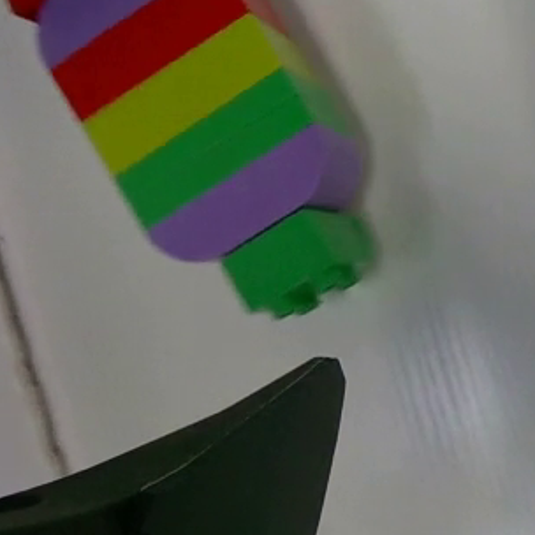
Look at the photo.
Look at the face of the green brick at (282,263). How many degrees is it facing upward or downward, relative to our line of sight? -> 2 degrees down
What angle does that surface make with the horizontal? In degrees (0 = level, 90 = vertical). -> 9 degrees
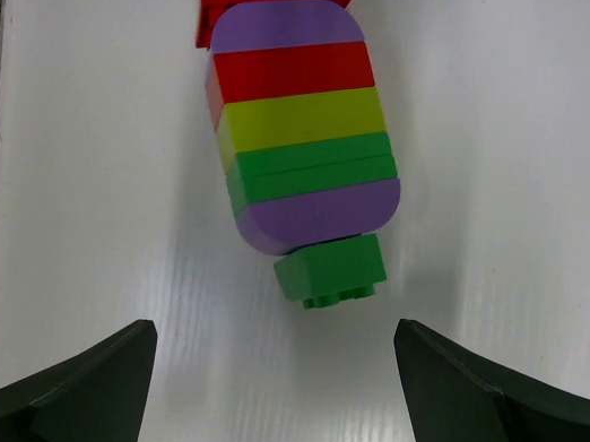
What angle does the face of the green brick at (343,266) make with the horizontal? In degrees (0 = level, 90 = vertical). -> 16 degrees
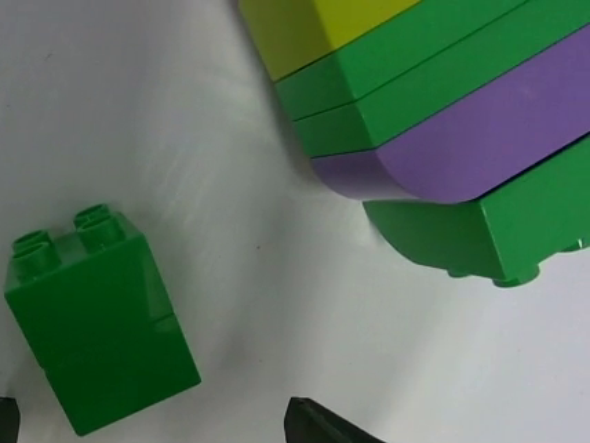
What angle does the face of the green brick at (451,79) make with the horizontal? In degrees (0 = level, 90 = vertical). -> 7 degrees
